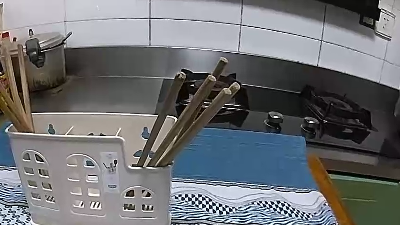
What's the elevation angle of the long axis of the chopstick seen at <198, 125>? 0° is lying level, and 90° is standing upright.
56 deg
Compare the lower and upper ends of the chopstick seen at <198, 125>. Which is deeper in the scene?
Lower
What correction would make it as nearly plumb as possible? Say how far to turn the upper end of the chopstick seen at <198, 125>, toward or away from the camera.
Turn it away from the camera by 21 deg
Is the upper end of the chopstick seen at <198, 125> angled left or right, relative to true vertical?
Right
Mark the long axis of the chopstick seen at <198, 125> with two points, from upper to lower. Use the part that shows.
<237, 82> and <158, 168>
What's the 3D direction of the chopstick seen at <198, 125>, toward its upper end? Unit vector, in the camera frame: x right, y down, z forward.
[0.52, -0.59, -0.61]
